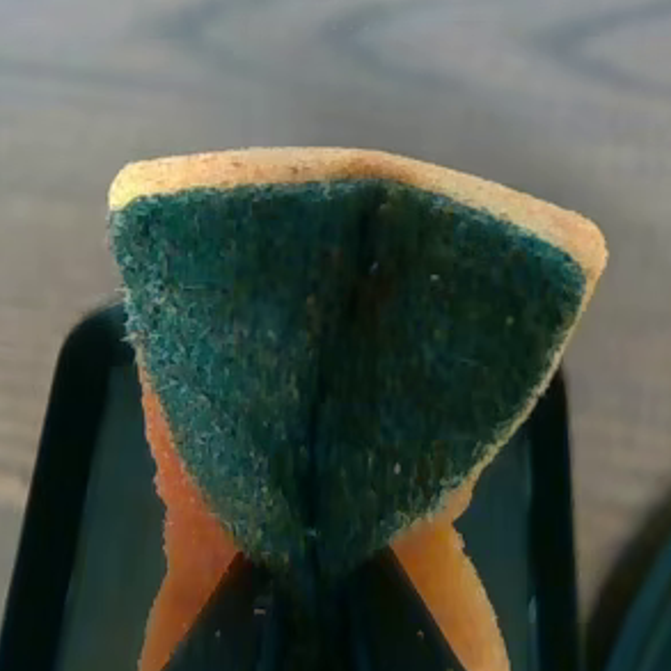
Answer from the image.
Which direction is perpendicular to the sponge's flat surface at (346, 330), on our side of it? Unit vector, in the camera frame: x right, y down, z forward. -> x=0.06, y=0.24, z=-0.97
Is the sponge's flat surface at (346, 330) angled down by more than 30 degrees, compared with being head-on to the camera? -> no
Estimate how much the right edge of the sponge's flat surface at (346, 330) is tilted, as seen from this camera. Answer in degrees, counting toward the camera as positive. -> -4
